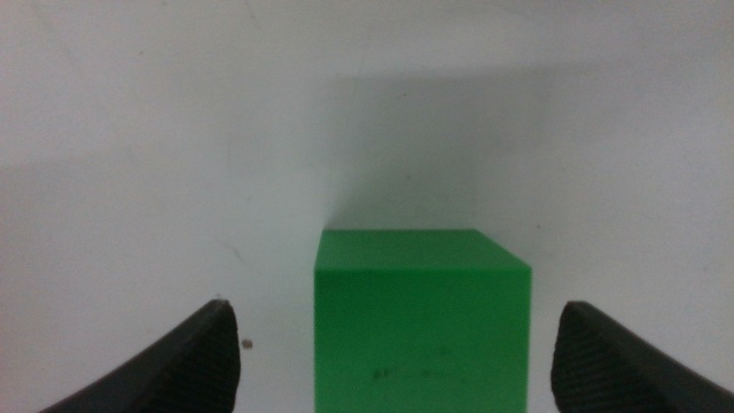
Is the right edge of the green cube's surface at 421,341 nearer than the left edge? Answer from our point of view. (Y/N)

N

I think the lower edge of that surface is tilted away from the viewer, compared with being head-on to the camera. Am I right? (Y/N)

Y

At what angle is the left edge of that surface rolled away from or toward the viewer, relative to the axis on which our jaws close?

Toward the viewer by 6°.

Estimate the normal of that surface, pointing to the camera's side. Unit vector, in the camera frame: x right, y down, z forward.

[0.10, 0.15, -0.98]

